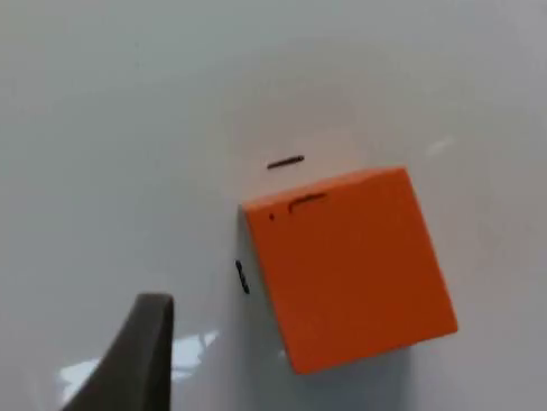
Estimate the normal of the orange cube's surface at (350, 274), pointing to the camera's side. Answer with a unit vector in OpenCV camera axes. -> x=0.05, y=-0.05, z=-1.00
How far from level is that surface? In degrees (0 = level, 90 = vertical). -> 2°.
